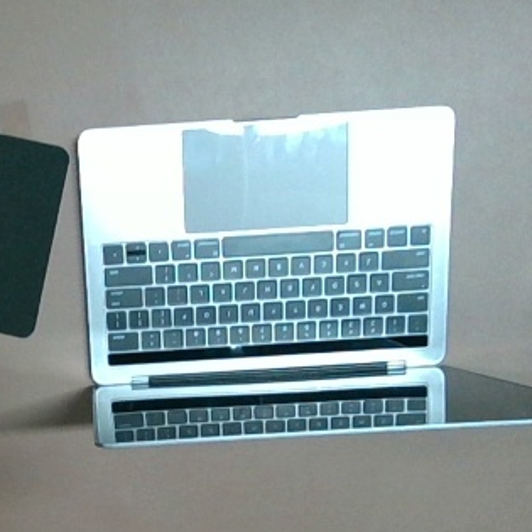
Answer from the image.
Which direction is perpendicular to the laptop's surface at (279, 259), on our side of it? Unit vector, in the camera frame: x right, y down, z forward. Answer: x=0.28, y=0.04, z=-0.96
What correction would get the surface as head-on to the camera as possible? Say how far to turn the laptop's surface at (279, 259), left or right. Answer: turn it left by 17°
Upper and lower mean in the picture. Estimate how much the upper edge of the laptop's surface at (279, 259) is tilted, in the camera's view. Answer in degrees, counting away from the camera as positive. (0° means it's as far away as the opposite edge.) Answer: -2
